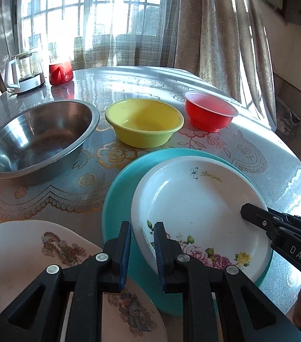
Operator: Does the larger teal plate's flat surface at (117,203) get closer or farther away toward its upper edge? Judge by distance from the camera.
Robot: Farther away
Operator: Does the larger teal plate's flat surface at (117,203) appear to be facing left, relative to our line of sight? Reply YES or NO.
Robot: NO
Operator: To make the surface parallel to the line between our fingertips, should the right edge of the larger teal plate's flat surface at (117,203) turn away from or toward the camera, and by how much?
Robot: Turn it 18 deg toward the camera
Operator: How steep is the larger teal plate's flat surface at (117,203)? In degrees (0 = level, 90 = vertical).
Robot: 15 deg
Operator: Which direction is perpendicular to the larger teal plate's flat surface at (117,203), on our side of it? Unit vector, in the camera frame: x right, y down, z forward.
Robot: x=0.37, y=-0.59, z=-0.72
